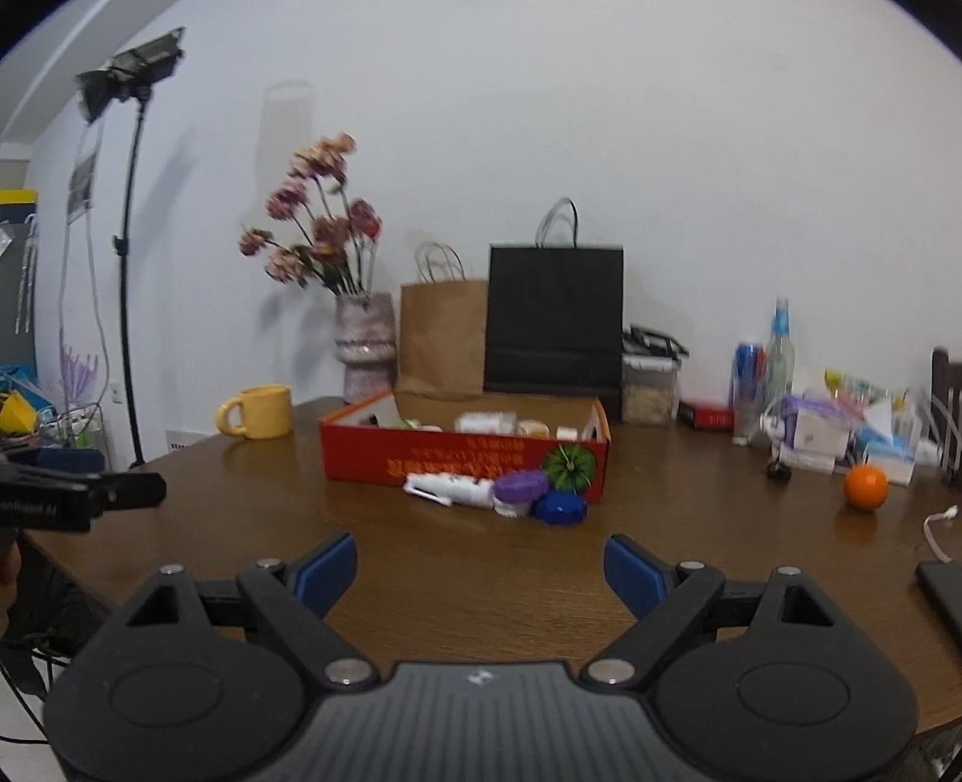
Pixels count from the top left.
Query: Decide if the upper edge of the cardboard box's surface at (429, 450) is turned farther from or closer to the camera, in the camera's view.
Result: Closer.
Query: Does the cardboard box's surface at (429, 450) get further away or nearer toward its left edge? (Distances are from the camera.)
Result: Further away.
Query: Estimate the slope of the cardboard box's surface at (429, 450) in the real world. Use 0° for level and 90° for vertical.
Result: 88°.
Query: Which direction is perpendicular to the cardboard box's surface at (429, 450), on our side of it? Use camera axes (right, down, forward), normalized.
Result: (-0.19, 0.22, -0.96)
